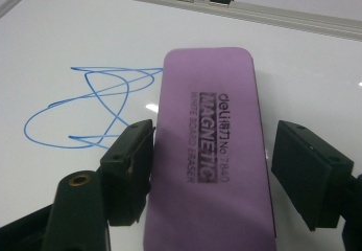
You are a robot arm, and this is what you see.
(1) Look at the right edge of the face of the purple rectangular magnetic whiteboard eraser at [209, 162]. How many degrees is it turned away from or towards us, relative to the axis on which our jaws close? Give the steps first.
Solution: Normal (right, down, forward): x=-0.13, y=-0.40, z=-0.91
Line between the fingertips: x=1.00, y=0.01, z=-0.04
Result: Towards by 6 deg.
